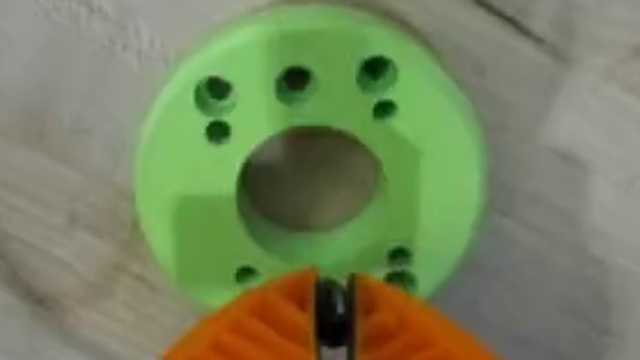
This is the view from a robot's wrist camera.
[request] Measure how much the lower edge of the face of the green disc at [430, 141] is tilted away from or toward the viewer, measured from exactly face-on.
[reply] 20 deg away from the viewer
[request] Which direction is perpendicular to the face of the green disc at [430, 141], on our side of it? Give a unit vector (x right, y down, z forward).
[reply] x=0.03, y=0.38, z=-0.93
